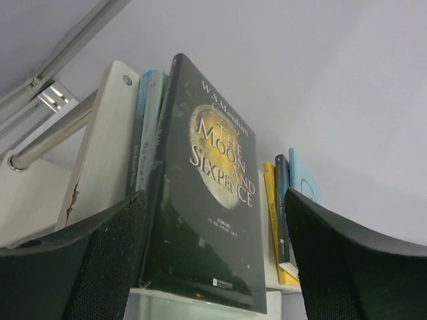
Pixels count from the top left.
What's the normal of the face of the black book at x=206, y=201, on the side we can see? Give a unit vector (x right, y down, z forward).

x=0.80, y=-0.32, z=-0.51

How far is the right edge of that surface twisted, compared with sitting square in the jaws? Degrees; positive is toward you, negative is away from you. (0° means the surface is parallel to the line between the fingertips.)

-54

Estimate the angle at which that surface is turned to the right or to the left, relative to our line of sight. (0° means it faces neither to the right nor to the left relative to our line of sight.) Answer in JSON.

{"direction": "right", "degrees": 54}

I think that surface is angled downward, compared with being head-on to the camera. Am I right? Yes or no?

No

